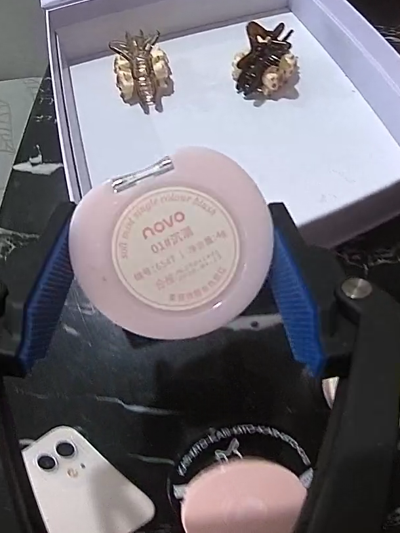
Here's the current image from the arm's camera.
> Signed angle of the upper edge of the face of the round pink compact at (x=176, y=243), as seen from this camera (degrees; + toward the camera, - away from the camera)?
-11
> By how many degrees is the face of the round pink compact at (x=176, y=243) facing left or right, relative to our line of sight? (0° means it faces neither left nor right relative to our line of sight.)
3° right
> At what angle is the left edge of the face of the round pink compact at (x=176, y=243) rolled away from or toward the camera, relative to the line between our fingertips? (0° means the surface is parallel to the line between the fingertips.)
2° toward the camera
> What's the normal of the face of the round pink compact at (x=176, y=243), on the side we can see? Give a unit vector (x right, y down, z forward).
[0.11, -0.13, -0.99]
